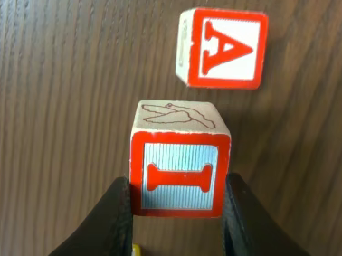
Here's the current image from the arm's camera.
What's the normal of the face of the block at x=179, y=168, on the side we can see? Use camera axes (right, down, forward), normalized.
[0.05, 0.26, -0.96]
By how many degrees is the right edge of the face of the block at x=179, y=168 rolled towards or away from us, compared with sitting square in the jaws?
Away from us by 3 degrees.
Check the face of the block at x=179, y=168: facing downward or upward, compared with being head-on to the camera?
Downward.
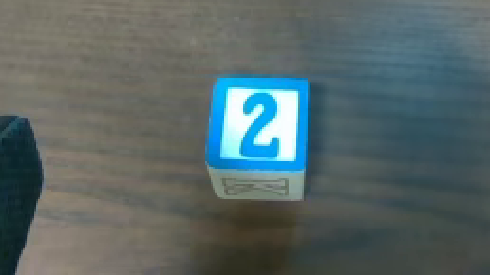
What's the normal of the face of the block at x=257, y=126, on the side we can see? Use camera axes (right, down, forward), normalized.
[-0.10, -0.30, -0.95]
